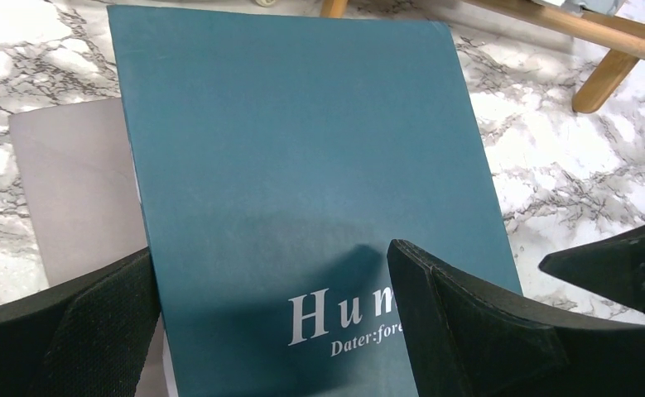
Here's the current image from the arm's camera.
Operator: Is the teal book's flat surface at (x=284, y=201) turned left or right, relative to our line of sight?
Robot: right
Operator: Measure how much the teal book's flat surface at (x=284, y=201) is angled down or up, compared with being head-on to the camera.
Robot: 8 degrees up
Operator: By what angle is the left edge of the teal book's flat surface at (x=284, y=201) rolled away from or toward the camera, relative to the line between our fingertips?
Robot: 19 degrees toward the camera
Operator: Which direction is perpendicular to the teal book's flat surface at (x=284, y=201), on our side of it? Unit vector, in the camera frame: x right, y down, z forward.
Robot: [0.41, -0.14, -0.90]
